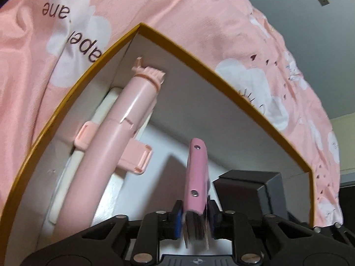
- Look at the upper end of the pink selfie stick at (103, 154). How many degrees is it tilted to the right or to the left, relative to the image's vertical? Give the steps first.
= Ends: upper (158, 68); lower (65, 246)
Result: 28° right
